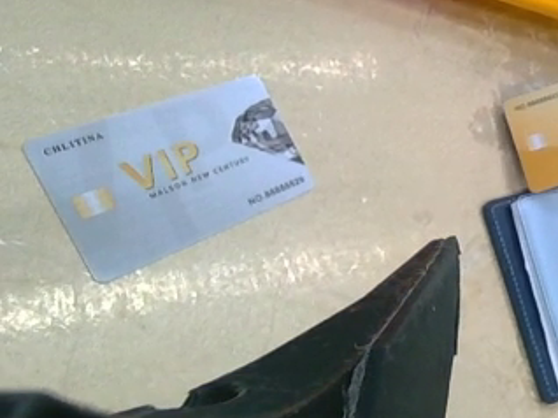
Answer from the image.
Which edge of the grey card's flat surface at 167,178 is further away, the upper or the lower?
Upper.
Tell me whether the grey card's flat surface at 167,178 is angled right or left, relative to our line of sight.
Right.
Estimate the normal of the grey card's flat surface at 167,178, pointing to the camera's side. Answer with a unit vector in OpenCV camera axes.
(0.34, -0.23, -0.91)
